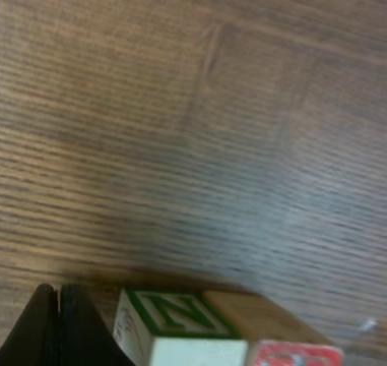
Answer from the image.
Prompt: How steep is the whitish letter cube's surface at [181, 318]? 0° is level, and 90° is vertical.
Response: 88°

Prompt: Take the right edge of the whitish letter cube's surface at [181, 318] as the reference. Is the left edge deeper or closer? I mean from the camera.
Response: closer

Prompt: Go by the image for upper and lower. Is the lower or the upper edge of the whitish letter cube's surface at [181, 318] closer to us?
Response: lower

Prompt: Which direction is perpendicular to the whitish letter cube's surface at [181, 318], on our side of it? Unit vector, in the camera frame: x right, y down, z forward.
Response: x=0.16, y=-0.98, z=-0.13

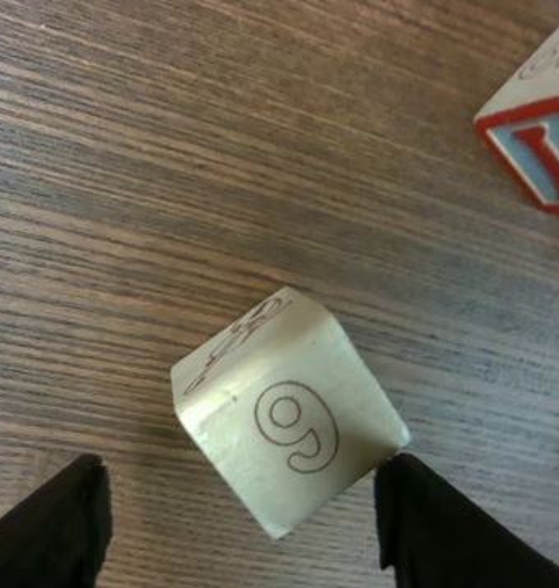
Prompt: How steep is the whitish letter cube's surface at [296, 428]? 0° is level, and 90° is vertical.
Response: 7°

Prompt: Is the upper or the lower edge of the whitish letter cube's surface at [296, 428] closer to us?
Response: upper

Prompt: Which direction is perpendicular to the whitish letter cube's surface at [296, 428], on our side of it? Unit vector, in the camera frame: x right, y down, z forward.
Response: x=0.10, y=0.11, z=-0.99

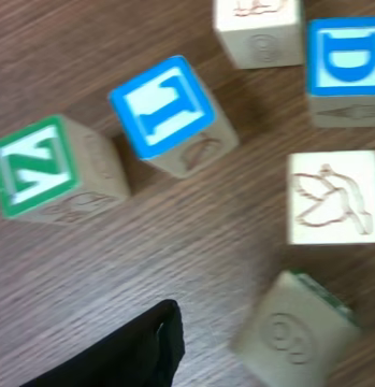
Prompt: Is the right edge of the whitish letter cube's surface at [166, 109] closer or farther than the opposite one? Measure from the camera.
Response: closer

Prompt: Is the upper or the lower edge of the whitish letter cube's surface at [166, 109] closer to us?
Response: lower

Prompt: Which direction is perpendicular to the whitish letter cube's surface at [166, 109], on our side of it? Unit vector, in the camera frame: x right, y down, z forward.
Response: x=-0.42, y=-0.14, z=-0.90

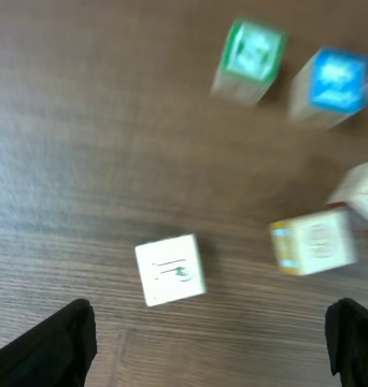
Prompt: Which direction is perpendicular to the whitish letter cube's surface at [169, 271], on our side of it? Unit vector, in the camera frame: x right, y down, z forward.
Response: x=0.00, y=-0.04, z=-1.00

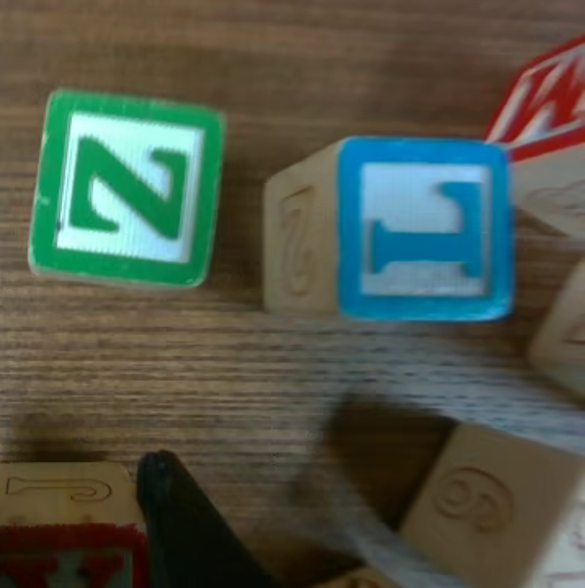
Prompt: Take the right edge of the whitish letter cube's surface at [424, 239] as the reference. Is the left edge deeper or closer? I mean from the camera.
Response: closer

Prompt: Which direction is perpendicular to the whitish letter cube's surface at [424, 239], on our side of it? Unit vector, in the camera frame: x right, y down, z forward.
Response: x=0.38, y=-0.04, z=-0.93

